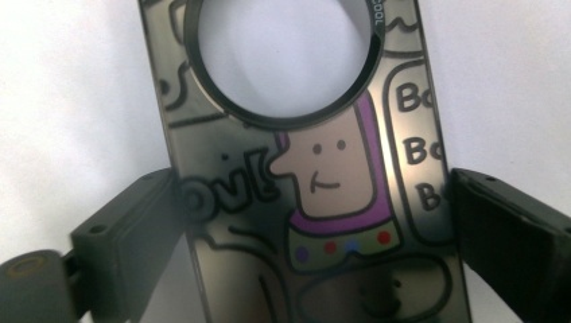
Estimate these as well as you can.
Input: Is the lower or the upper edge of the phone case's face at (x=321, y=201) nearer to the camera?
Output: Upper
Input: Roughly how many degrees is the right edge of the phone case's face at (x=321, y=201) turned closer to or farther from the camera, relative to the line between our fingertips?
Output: Closer by 2 deg
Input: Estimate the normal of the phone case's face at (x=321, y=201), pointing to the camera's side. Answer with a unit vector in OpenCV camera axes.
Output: [-0.03, 0.09, -0.99]
